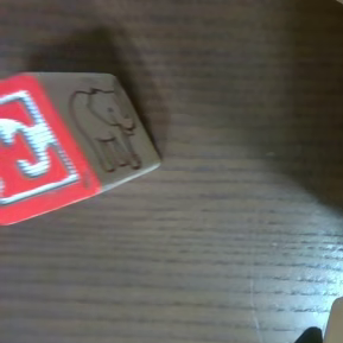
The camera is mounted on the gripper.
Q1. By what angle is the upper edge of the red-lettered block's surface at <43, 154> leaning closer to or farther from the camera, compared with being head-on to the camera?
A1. closer by 15°

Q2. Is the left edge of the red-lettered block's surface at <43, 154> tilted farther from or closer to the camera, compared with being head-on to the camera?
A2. farther

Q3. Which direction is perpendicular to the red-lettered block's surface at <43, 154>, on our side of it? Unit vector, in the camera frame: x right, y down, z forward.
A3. [-0.42, 0.23, -0.88]

